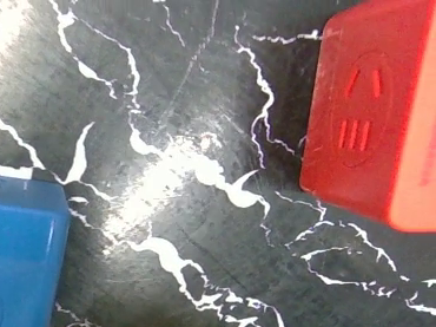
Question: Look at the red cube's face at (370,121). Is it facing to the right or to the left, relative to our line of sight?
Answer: left

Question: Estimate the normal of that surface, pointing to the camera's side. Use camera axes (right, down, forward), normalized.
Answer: [-0.97, 0.01, -0.24]

